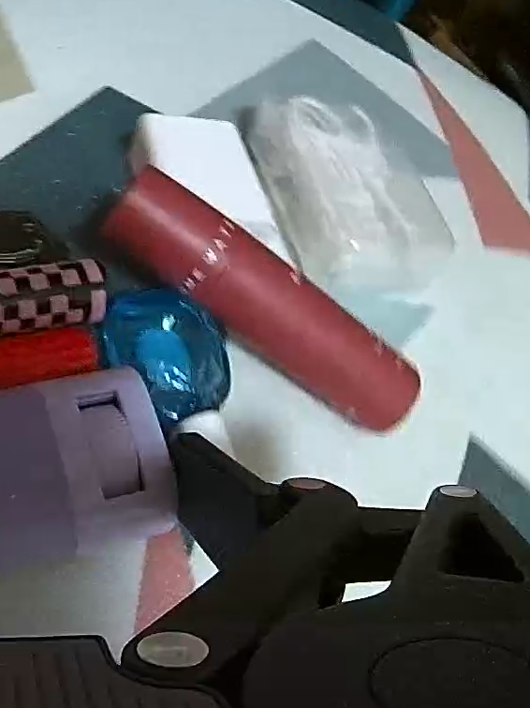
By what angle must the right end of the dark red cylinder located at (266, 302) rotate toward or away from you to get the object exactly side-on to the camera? Turn it toward me by 18 degrees.
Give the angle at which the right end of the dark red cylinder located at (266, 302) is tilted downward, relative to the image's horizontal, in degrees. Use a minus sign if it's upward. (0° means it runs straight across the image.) 39
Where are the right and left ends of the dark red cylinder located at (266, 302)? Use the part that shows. (404, 417) and (123, 192)
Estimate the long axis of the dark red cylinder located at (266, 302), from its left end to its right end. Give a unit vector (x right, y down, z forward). [0.75, 0.57, 0.33]
